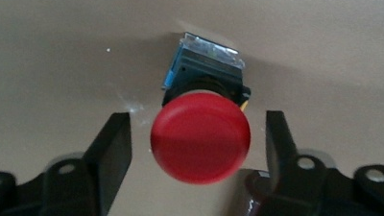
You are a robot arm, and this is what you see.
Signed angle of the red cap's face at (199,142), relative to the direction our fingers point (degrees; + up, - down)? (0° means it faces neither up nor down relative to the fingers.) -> -4
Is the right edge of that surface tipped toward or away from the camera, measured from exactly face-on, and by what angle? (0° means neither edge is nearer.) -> 2° toward the camera
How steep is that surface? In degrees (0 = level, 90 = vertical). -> 3°
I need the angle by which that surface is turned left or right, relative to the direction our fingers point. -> 1° right
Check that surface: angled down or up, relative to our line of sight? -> down
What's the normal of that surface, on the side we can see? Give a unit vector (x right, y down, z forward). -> x=-0.06, y=0.45, z=-0.89
